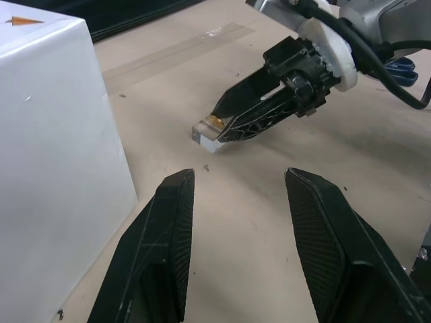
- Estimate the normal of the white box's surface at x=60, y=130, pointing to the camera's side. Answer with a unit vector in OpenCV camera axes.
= (0.93, 0.27, -0.25)
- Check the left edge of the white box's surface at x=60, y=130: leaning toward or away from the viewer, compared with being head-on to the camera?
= Toward.
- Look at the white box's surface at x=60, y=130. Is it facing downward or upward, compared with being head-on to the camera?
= Down.
